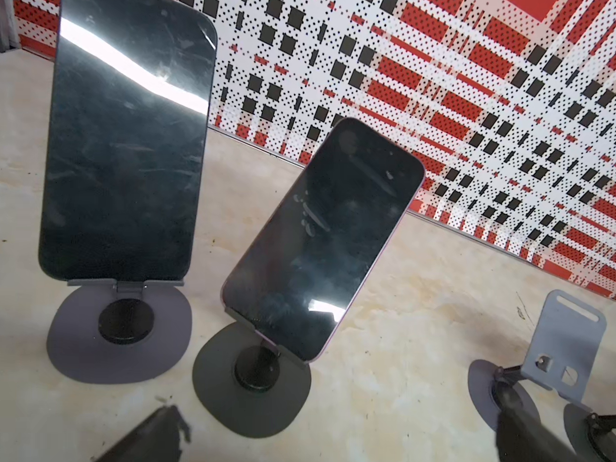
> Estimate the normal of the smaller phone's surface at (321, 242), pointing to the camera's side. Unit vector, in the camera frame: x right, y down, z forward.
(-0.01, -0.24, -0.97)
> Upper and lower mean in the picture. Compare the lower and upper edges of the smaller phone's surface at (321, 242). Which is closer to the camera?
Lower.
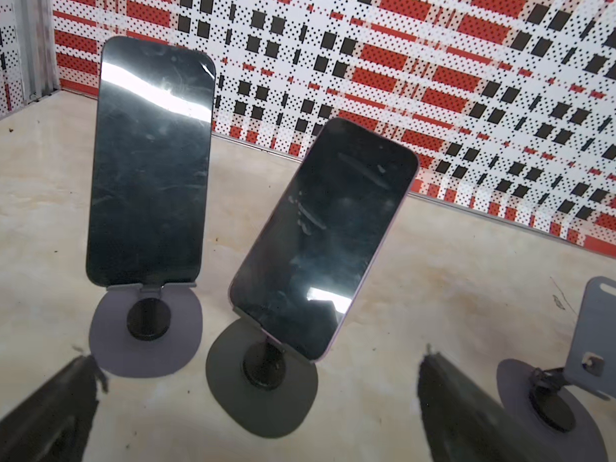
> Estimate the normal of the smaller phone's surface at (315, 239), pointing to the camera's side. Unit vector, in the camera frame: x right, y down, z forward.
(-0.02, -0.20, -0.98)
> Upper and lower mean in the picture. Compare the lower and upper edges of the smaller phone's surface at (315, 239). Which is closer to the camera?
Lower.
